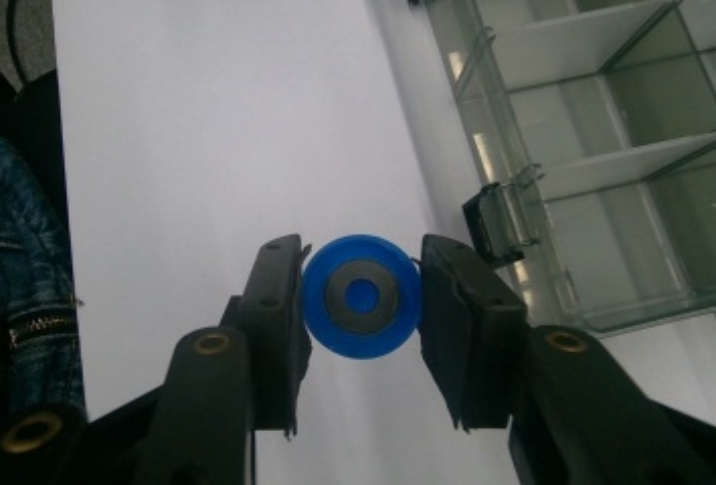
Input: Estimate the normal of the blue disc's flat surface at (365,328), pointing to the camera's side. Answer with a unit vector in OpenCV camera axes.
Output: x=0.17, y=0.04, z=-0.99
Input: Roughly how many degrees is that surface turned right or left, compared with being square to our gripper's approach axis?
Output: Right by 5°
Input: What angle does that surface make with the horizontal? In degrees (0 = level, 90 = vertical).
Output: 15°
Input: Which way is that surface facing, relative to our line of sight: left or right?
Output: Right
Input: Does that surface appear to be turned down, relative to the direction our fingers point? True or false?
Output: False
